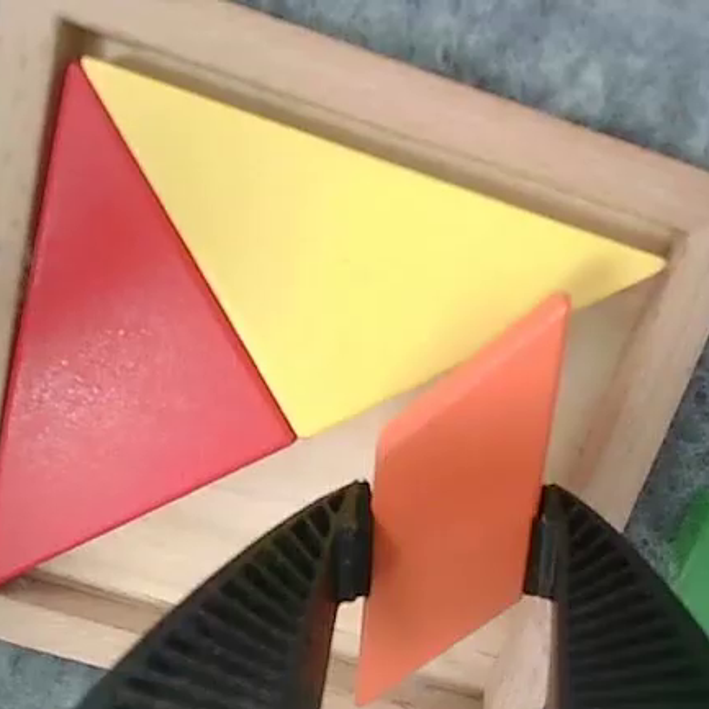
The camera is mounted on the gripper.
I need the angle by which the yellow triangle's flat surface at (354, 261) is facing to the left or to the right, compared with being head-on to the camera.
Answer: left by 8 deg
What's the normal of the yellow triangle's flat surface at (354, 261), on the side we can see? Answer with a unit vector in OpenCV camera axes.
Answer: [-0.15, 0.25, -0.96]
